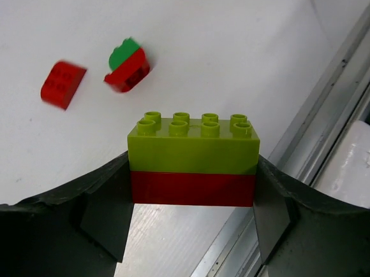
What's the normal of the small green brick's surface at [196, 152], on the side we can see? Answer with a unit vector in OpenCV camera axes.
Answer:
x=-0.09, y=0.35, z=-0.93
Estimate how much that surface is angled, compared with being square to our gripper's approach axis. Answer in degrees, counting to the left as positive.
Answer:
0
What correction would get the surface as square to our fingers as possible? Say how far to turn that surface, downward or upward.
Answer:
Turn it downward by 32°.
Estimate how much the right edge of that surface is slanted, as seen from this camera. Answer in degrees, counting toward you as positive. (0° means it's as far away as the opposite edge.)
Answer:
3
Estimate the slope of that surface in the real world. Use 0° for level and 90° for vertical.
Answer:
30°.
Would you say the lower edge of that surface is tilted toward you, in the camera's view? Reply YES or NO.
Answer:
NO
